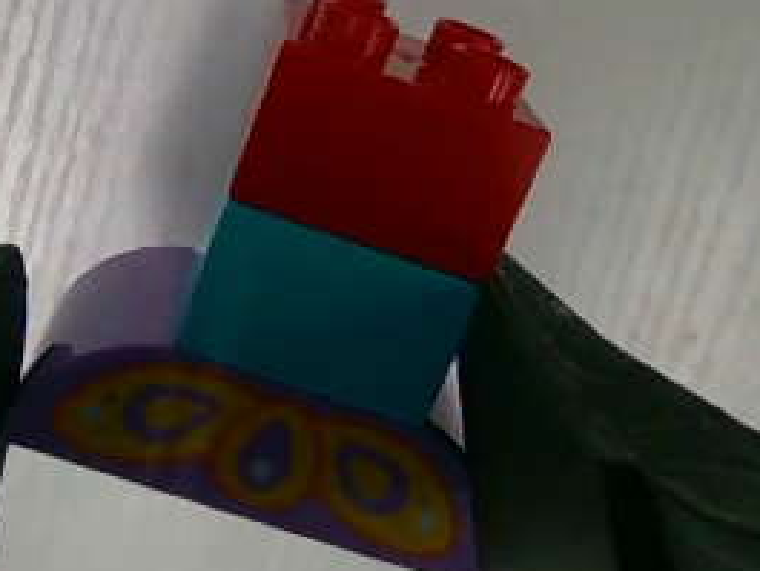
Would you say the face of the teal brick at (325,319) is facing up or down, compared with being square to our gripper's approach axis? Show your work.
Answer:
Normal (right, down, forward): x=0.08, y=0.39, z=-0.92
Fingers: x=-0.05, y=-0.84, z=0.54
Result: Up.
